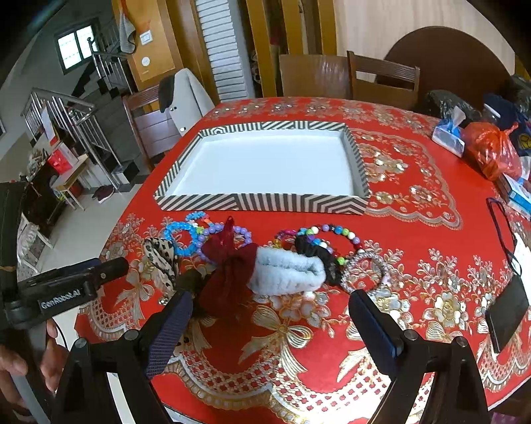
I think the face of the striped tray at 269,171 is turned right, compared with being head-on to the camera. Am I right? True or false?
false
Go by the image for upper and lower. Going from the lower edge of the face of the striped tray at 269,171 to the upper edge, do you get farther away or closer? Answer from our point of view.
farther away
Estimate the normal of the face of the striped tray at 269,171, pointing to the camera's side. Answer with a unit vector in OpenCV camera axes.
x=-0.13, y=-0.64, z=-0.76
